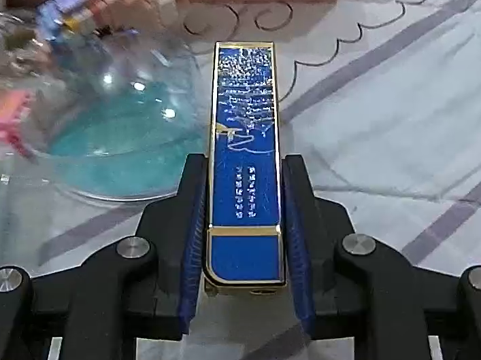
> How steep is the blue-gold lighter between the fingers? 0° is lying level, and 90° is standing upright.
3 deg.
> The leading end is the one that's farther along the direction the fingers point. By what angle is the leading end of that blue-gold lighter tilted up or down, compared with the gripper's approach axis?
32 deg up.
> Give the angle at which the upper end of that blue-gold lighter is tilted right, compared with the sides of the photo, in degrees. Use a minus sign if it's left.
-1
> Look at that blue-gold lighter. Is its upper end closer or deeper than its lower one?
Deeper.
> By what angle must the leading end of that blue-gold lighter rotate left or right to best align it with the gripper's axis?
Turn it 1 deg right.
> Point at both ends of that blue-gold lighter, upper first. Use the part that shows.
(240, 42) and (246, 291)
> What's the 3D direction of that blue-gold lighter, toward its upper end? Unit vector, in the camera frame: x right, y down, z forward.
[-0.02, -0.89, 0.46]
